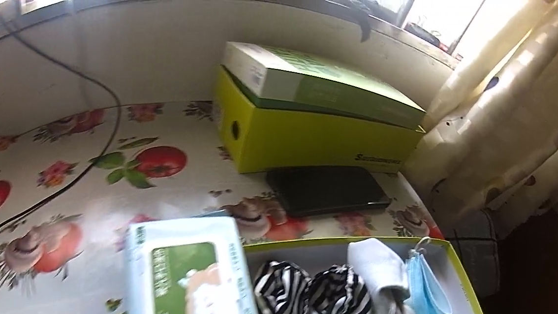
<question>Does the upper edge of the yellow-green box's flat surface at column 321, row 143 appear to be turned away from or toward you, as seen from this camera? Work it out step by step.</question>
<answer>Normal (right, down, forward): (0.36, 0.63, -0.69)
Result: Toward</answer>
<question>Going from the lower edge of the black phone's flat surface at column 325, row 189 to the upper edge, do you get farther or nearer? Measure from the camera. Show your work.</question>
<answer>Normal (right, down, forward): (0.24, -0.77, -0.59)
Result: Farther</answer>
